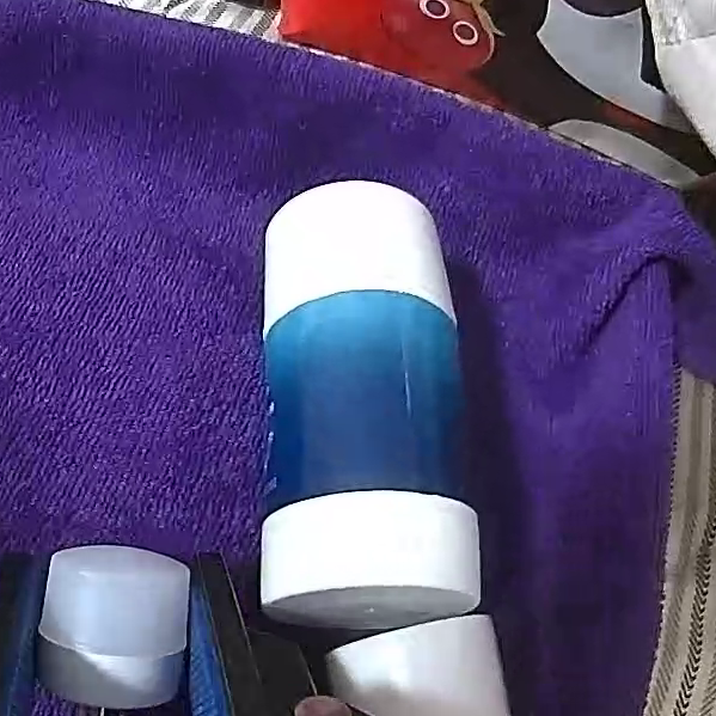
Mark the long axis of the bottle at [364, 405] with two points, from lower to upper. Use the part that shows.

[369, 630] and [342, 181]

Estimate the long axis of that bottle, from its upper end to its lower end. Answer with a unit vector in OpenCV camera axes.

[0.06, 0.86, -0.50]

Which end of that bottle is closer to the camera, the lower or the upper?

Lower.

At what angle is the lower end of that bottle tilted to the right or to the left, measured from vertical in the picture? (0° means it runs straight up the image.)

Right by 3°.

